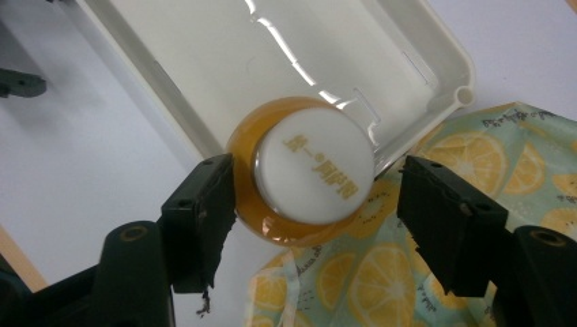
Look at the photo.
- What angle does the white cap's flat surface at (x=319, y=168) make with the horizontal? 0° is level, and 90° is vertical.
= 5 degrees
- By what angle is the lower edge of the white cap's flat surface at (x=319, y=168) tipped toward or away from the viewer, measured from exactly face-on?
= toward the viewer by 5 degrees
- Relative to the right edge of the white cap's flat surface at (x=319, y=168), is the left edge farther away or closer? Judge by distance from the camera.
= closer
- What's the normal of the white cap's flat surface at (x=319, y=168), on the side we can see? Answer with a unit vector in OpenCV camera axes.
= [0.15, -0.11, -0.98]
